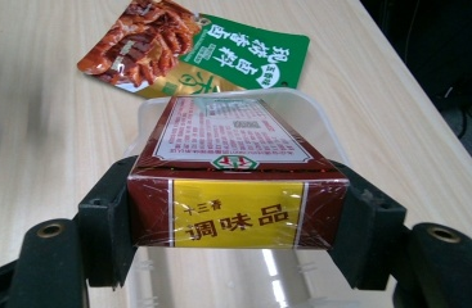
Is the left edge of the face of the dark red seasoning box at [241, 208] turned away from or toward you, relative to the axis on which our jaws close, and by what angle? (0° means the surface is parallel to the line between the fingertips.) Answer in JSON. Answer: {"direction": "toward", "degrees": 1}
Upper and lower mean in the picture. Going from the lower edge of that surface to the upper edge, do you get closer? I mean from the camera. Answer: Yes.
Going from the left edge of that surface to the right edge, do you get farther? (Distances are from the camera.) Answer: Yes.
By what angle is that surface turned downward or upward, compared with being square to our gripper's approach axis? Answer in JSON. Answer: {"direction": "down", "degrees": 3}
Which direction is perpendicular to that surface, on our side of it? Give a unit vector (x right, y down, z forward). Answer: x=0.14, y=0.36, z=-0.92
